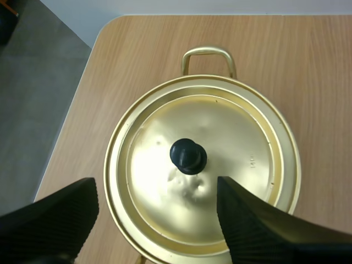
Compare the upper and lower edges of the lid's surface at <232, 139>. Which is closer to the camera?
The lower edge.

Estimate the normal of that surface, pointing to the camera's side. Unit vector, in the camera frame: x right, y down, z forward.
[-0.27, -0.30, -0.92]

